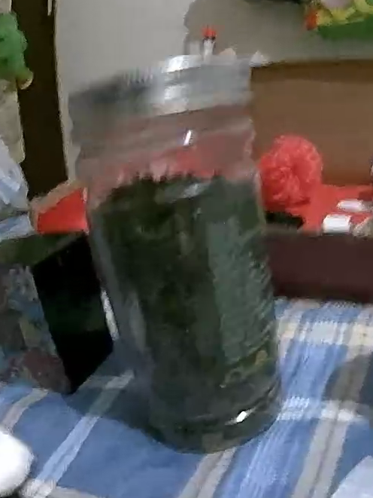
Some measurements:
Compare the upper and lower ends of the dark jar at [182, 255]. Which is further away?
Lower
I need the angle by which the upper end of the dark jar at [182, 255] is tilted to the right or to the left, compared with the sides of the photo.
10 degrees left
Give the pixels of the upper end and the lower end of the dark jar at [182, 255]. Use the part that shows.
[157, 62] and [228, 447]
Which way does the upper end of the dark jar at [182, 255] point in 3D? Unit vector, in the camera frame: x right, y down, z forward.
[-0.19, -0.93, -0.31]
